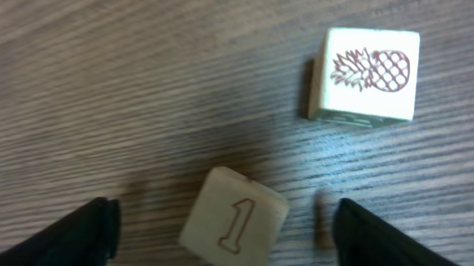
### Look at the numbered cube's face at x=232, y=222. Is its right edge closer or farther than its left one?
Closer.

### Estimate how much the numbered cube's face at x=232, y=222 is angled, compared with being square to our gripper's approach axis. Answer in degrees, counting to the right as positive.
-16

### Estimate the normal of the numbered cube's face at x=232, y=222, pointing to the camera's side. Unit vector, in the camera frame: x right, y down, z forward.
(-0.15, -0.14, -0.98)

